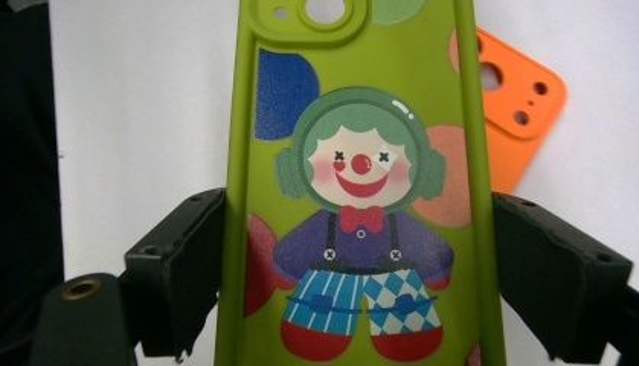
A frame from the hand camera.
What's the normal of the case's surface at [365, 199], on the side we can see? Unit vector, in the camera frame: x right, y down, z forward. x=-0.02, y=-0.21, z=-0.98
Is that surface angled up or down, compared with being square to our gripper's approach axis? up
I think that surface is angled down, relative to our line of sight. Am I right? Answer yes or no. no
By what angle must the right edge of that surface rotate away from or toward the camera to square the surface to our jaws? turn it away from the camera by 1 degree
